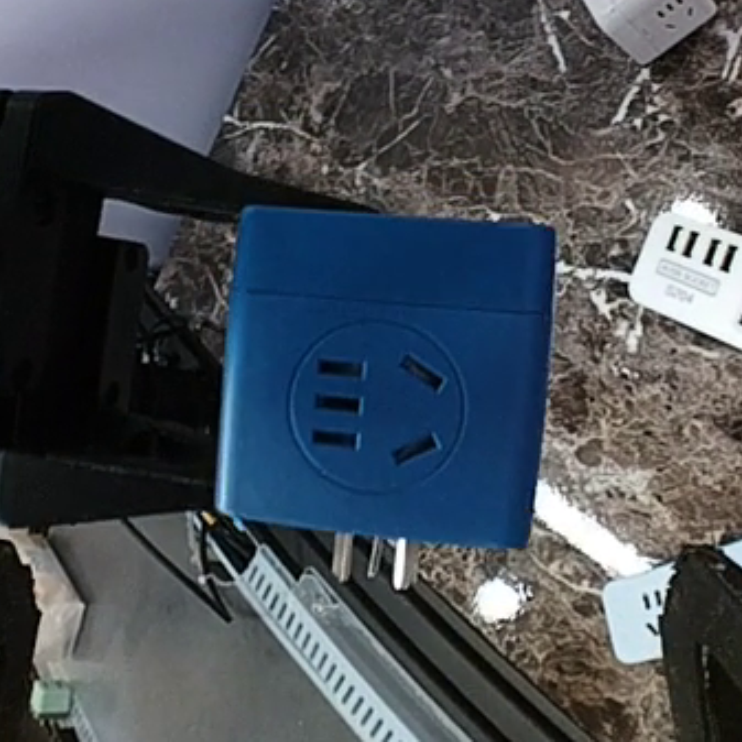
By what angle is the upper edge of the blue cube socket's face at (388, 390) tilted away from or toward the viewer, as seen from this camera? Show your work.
Normal (right, down, forward): [-0.15, 0.08, -0.98]
Result: 6 degrees toward
